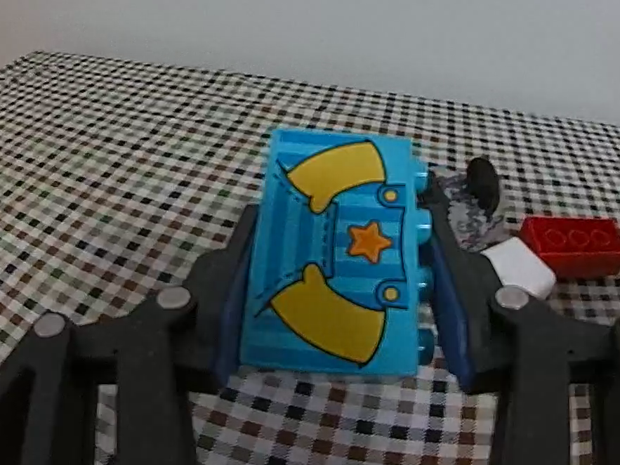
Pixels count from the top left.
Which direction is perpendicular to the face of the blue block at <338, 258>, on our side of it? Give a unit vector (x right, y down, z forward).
[-0.03, -0.40, -0.92]

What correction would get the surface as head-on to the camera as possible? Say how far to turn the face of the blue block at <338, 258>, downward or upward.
turn it 20° downward

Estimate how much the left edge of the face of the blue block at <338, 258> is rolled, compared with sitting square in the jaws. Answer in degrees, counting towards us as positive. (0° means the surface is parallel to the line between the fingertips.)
1

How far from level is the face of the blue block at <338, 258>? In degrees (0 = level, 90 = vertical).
22°

